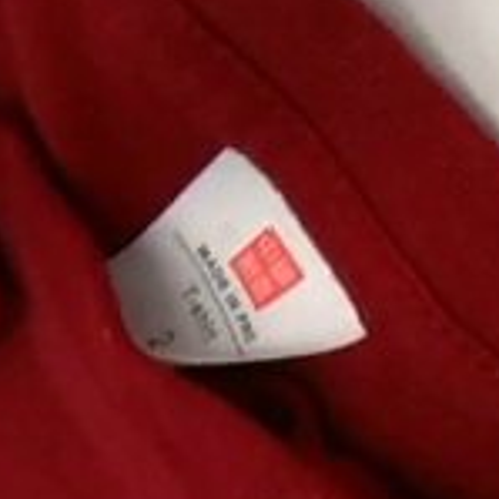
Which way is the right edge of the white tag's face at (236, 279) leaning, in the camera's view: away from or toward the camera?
Toward.

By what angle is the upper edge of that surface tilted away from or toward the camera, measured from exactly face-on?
Toward by 17°.

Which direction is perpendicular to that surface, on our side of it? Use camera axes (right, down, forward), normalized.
[-0.51, 0.23, -0.83]

